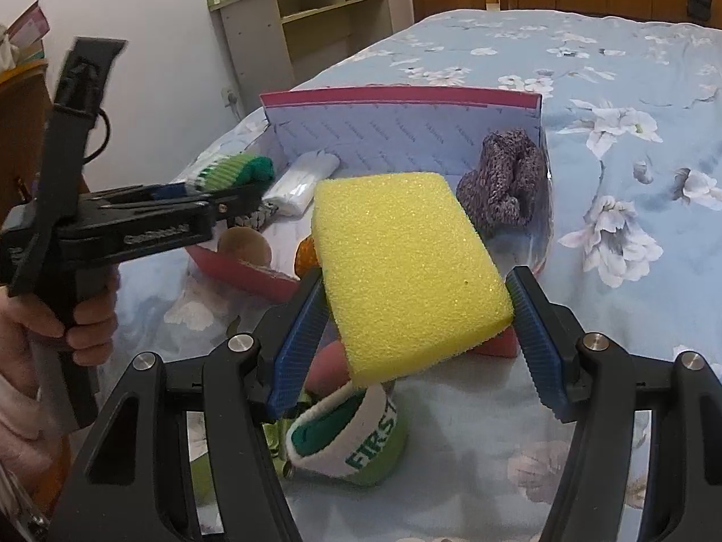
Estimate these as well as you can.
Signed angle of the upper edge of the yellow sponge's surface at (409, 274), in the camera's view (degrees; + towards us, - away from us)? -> -32
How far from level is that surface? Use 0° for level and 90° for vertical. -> 12 deg
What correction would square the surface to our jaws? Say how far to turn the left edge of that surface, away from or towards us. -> turn it away from us by 3 deg
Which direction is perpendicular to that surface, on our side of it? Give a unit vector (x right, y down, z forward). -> [-0.06, -0.53, -0.84]
